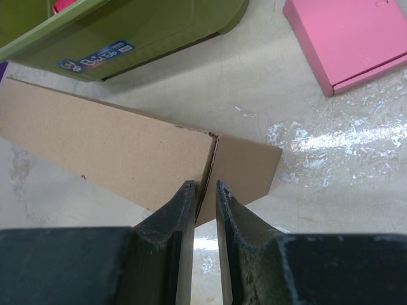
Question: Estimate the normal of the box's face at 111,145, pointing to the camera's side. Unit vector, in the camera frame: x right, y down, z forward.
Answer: (-0.46, -0.10, -0.88)

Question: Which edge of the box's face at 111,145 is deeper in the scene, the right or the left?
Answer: the left edge

